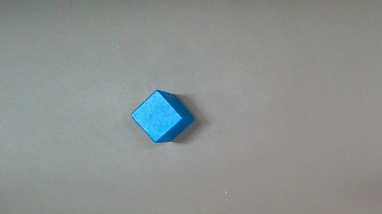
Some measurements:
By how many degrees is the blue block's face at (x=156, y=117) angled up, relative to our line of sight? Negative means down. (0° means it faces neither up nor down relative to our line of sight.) 1
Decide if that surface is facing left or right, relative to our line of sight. Left
